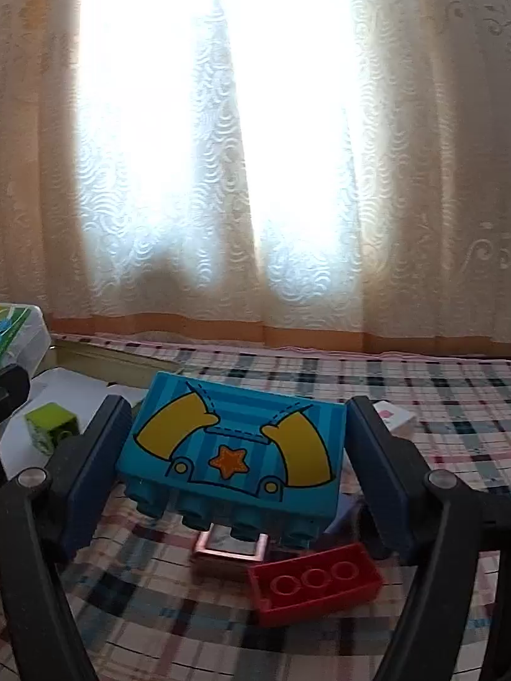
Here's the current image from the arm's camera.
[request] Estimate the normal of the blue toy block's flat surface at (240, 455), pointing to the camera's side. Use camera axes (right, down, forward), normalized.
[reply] (0.03, -0.68, -0.73)
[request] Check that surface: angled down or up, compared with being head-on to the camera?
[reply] up
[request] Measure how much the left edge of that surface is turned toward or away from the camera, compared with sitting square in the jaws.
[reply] 0 degrees
